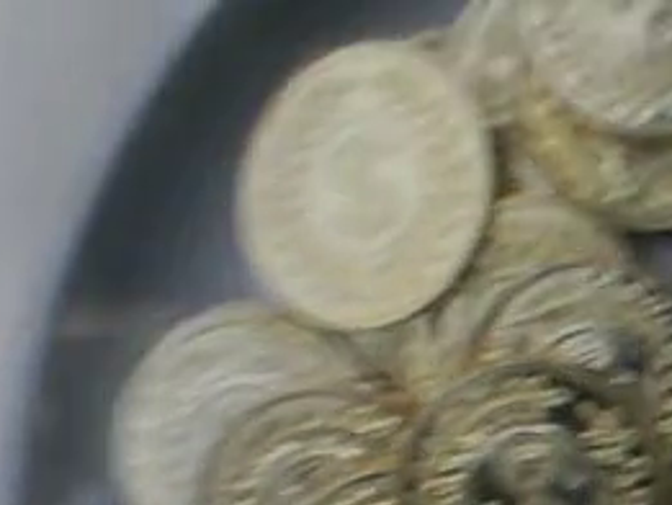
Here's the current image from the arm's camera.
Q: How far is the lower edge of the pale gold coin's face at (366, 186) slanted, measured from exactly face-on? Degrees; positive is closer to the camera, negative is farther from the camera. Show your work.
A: Normal (right, down, forward): (-0.43, -0.14, -0.89)
Result: 12
